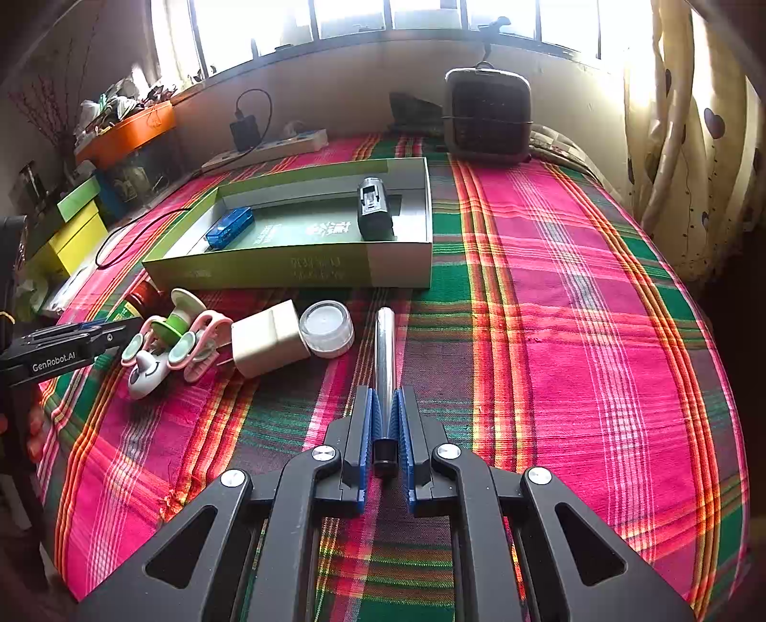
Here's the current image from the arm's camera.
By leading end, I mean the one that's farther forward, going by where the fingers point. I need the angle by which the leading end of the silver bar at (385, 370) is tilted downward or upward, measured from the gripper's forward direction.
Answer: Up by 38°
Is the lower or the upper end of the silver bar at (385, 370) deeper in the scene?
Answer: Upper
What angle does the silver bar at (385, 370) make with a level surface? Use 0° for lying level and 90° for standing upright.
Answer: 4°
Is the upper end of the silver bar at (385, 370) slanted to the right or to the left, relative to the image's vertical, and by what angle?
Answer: 0°
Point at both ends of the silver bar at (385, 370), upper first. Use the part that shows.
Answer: (385, 307) and (385, 433)
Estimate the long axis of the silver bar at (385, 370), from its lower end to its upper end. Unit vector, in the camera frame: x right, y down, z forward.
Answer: (0.00, -0.78, 0.63)
